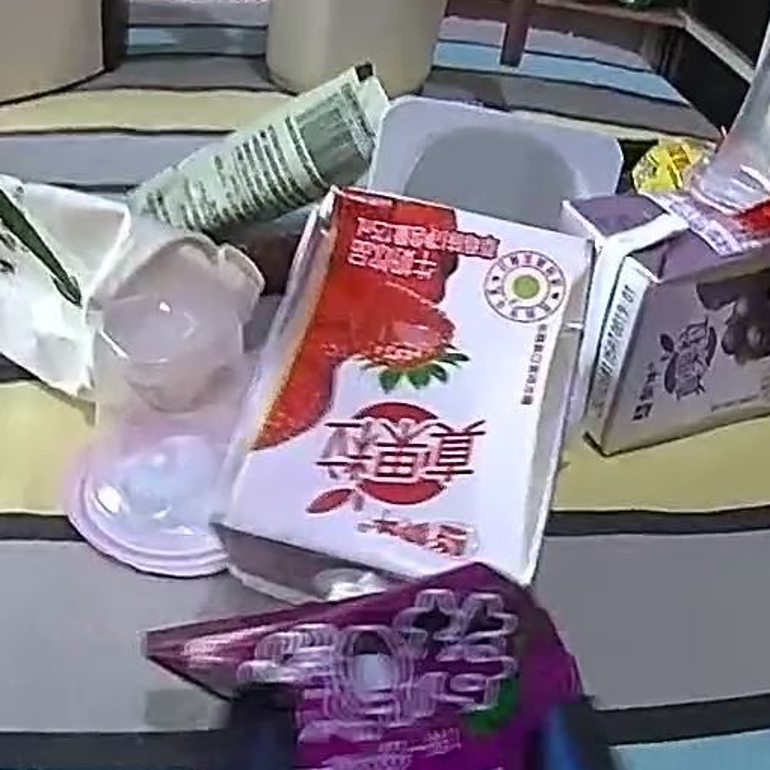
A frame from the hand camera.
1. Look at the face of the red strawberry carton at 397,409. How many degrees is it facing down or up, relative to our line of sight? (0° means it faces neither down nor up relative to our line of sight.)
up by 32°
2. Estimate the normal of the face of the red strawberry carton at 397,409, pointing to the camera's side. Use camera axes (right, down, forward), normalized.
x=0.07, y=-0.54, z=-0.84
